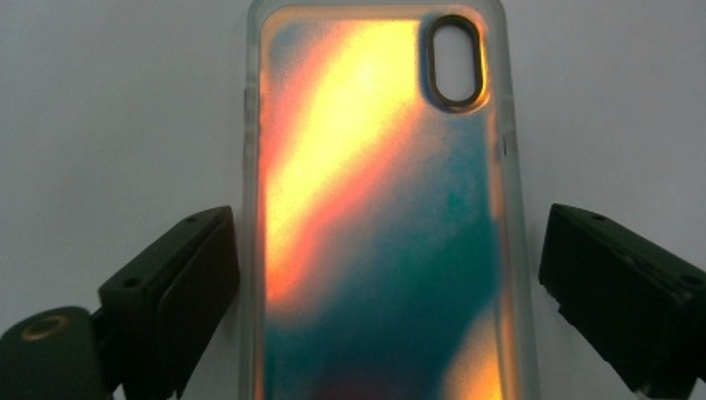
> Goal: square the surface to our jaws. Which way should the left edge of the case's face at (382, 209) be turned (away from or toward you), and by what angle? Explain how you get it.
Normal (right, down, forward): x=0.05, y=-0.13, z=-0.99
Line between the fingertips: x=1.00, y=0.00, z=0.00
Result: turn it 3 deg away from me
